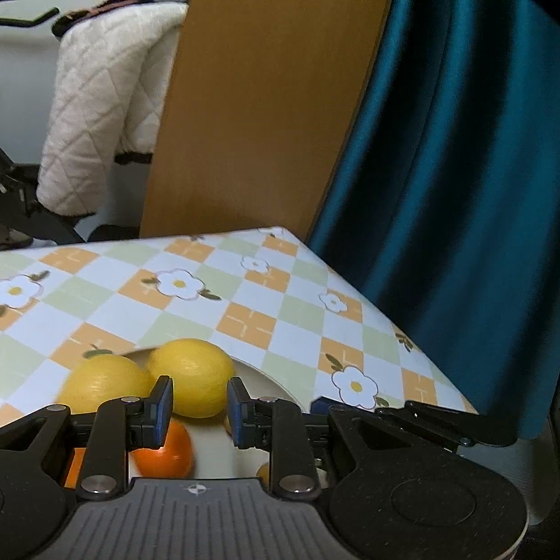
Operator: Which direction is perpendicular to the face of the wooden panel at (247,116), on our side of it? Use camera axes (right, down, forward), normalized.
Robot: [0.15, 0.57, -0.81]
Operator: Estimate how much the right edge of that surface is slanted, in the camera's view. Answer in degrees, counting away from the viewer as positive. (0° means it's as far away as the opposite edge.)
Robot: 5
